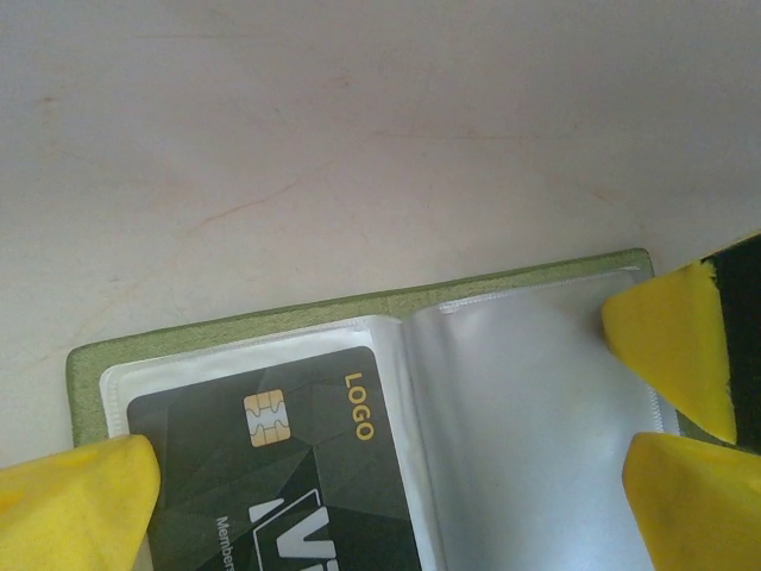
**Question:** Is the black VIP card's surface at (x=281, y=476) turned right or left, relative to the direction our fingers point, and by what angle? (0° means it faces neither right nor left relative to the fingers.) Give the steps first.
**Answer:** Normal (right, down, forward): x=0.24, y=-0.15, z=-0.96
Fingers: x=0.01, y=-0.43, z=0.90
Result: 18 degrees right

